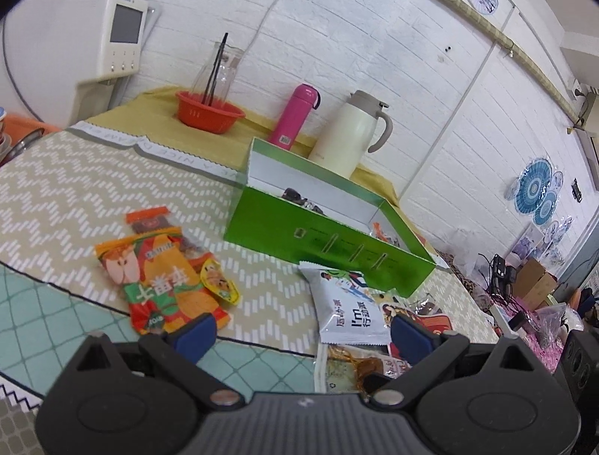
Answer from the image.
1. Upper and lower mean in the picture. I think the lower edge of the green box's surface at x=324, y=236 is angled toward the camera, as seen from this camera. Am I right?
no
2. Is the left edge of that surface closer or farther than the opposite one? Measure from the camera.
closer
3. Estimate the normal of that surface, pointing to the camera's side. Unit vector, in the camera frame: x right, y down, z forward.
[0.10, 0.54, -0.83]
